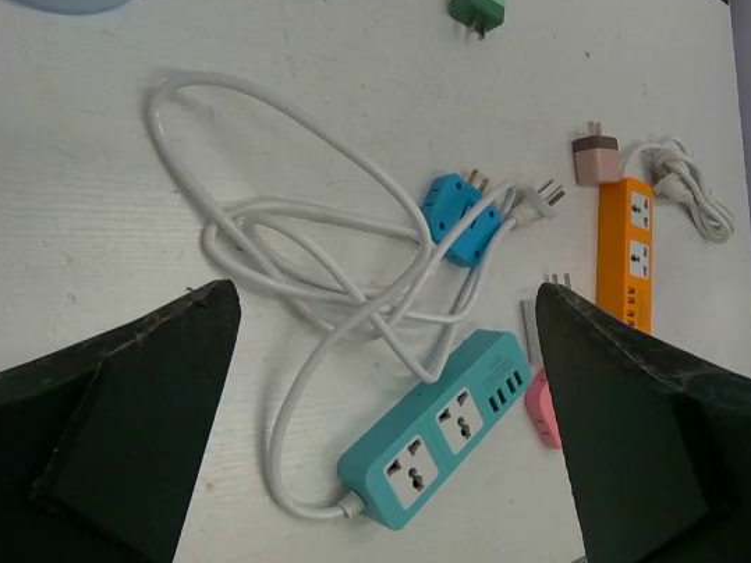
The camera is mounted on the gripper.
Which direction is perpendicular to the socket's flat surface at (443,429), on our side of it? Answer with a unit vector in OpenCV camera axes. [0.55, -0.05, -0.83]
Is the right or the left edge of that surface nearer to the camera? Left
